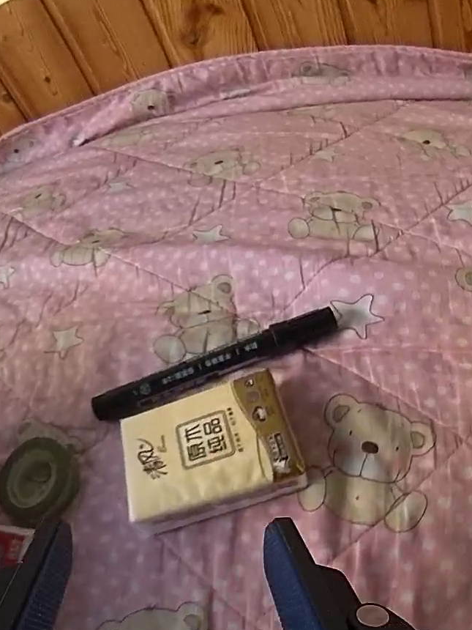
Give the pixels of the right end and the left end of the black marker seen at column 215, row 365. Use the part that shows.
column 336, row 317 and column 94, row 414
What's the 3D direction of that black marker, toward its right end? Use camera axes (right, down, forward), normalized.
[0.92, -0.38, 0.03]
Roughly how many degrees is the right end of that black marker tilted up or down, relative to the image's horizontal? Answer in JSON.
{"direction": "up", "degrees": 22}
